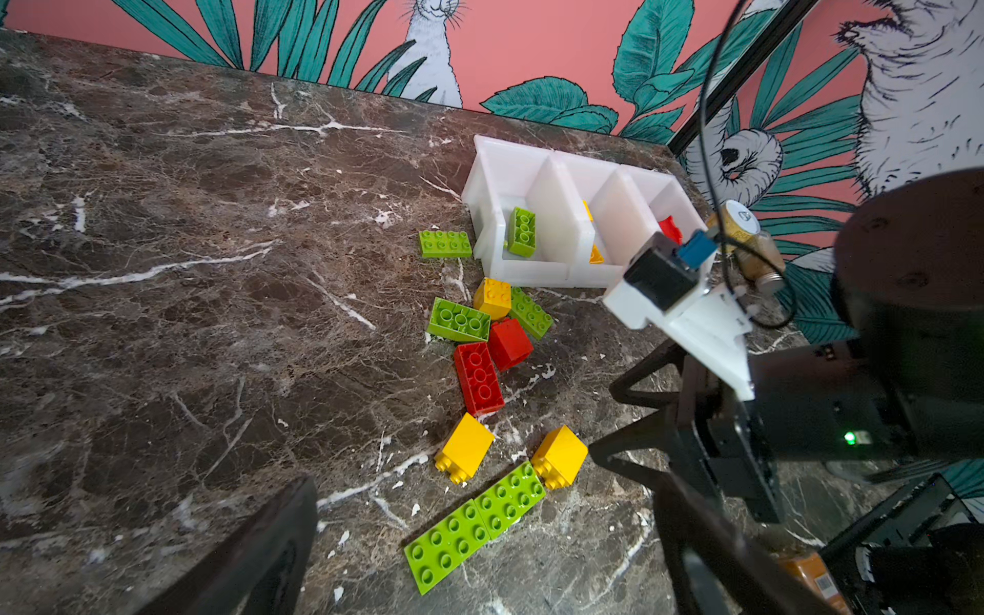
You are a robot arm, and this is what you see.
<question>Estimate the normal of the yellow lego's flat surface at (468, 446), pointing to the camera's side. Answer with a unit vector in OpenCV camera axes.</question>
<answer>x=0.36, y=-0.50, z=-0.79</answer>
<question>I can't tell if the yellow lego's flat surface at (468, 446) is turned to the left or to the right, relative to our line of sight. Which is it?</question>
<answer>right</answer>
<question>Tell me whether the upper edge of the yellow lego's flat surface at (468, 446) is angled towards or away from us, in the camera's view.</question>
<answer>away</answer>
